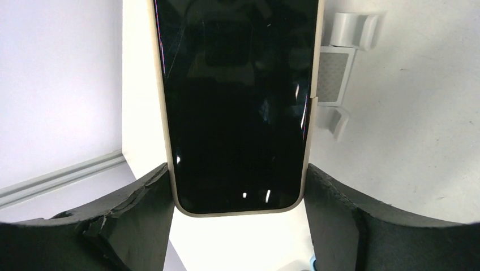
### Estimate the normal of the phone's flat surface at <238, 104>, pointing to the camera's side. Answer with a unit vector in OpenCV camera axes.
x=0.00, y=0.38, z=-0.92

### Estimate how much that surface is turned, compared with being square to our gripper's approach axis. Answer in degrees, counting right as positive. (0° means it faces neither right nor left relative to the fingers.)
1

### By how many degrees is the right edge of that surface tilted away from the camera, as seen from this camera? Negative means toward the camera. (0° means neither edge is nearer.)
0

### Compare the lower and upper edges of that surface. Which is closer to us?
upper

